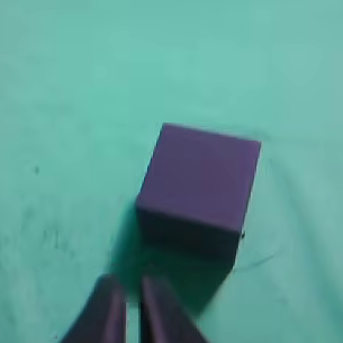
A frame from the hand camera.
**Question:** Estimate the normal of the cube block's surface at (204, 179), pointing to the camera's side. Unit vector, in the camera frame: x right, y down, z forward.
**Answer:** [-0.04, -0.48, -0.87]

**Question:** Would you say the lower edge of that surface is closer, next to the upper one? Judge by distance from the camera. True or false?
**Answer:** true

